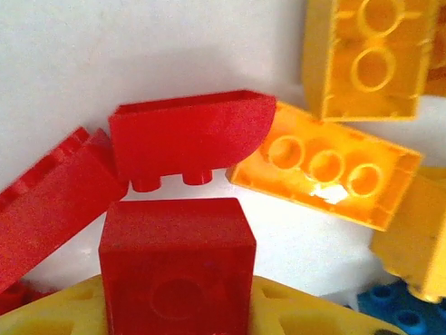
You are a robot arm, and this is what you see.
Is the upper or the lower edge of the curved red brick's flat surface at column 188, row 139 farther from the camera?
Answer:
The lower edge
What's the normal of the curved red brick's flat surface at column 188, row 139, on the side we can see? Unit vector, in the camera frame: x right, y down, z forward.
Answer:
[0.19, 0.31, -0.93]
